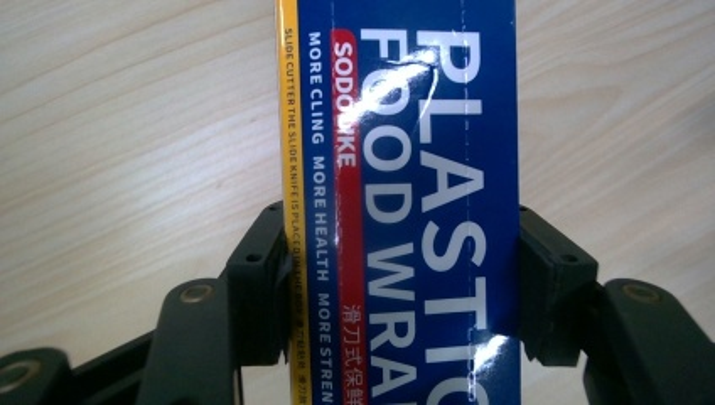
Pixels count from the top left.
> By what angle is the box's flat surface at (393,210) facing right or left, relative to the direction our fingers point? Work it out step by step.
Normal (right, down, forward): [0.07, 0.05, -1.00]
Fingers: [0.00, -0.30, 0.95]
Result: Right by 4°
